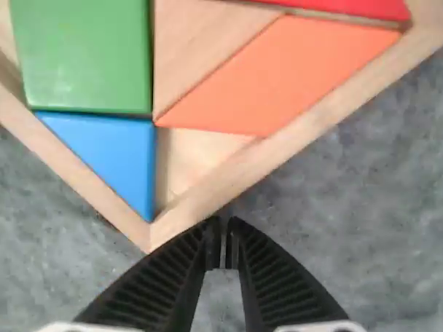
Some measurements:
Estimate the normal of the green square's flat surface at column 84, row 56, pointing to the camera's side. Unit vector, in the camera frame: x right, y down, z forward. x=-0.02, y=0.30, z=-0.95
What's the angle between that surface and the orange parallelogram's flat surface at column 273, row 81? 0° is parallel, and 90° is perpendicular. 5°.
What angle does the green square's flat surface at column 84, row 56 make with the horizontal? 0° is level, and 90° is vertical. 1°.
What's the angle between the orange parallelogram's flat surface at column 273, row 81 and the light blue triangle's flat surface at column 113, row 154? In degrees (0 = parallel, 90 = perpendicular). 3°.
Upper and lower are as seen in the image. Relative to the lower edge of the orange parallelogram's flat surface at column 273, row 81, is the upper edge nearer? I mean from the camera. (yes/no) Yes.
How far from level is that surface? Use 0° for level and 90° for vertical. 5°.
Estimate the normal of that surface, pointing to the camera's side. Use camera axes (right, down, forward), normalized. x=0.02, y=0.38, z=-0.92
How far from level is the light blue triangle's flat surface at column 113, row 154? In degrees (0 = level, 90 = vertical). 3°.
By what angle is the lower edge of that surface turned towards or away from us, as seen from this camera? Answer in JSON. {"direction": "away", "degrees": 19}
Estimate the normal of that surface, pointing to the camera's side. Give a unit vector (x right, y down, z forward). x=-0.03, y=0.35, z=-0.94
